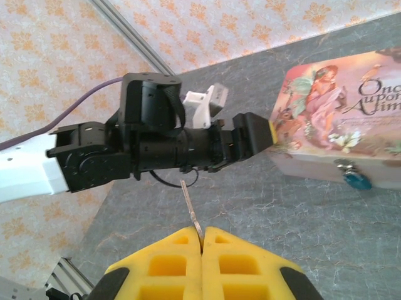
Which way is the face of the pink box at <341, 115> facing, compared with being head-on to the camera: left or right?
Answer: Left
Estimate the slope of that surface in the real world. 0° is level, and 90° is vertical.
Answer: 2°
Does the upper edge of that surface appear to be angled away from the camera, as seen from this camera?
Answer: Yes
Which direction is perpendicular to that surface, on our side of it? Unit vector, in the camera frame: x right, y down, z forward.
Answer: x=-0.61, y=-0.49, z=-0.63
